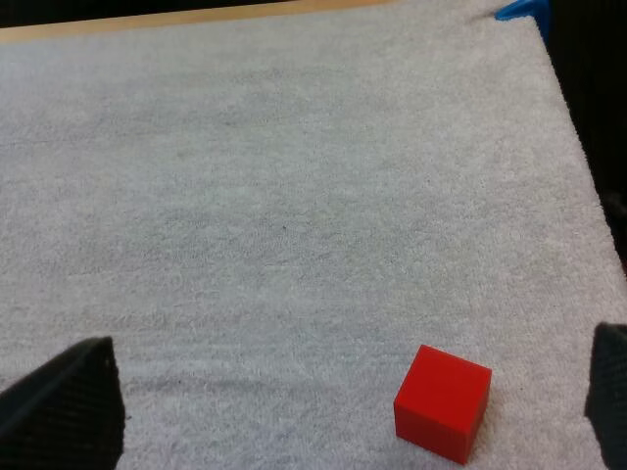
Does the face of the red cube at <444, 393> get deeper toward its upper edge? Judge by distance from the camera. Yes.
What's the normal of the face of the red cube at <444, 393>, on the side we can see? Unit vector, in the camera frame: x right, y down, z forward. (-0.13, -0.66, -0.74)
